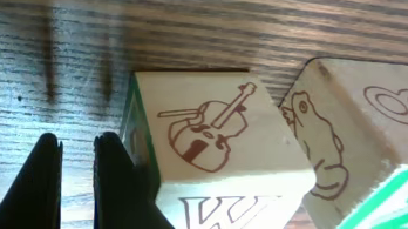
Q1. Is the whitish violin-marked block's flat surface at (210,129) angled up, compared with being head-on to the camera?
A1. Yes.

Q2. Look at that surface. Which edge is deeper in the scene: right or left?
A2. Right.

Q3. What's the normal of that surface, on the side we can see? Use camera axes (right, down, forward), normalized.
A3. x=0.23, y=-0.66, z=-0.72

